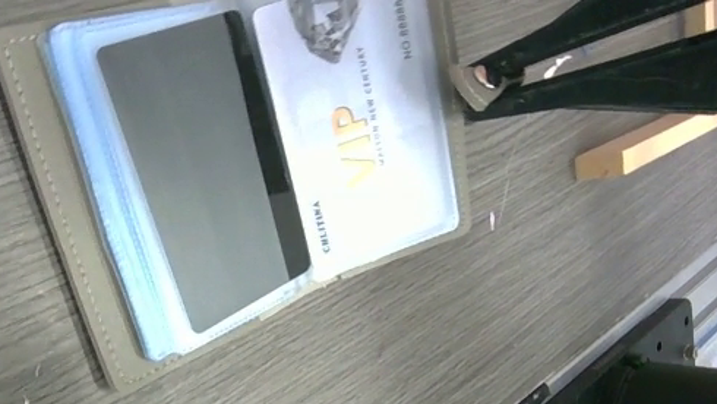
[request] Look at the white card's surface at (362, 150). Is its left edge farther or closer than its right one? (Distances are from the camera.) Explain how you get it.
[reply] Normal (right, down, forward): [0.71, -0.02, -0.71]
Result: Closer
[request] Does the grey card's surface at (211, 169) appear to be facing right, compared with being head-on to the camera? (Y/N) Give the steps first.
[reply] Normal (right, down, forward): [0.74, -0.06, -0.67]
Result: Y
